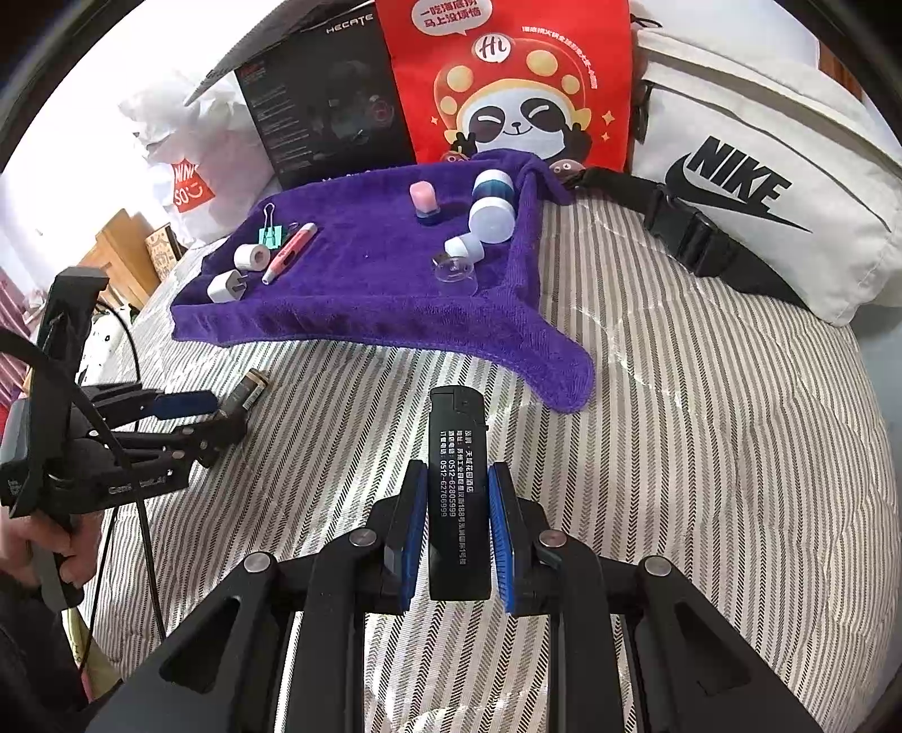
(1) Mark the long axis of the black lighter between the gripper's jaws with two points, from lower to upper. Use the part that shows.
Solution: <460, 601> and <454, 385>
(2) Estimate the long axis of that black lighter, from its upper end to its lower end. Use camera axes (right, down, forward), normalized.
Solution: [0.02, 0.86, -0.50]
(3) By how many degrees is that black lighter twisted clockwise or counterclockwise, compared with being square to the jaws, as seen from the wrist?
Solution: 3 degrees counterclockwise.
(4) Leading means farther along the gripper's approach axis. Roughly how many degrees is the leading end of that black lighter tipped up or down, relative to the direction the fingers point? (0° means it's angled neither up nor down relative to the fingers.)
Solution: 48 degrees up.
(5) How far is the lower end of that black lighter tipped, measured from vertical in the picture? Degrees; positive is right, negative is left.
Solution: 2
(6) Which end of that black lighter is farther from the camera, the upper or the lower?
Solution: The upper end.
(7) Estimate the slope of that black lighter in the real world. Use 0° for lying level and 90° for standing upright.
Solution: 7 degrees.
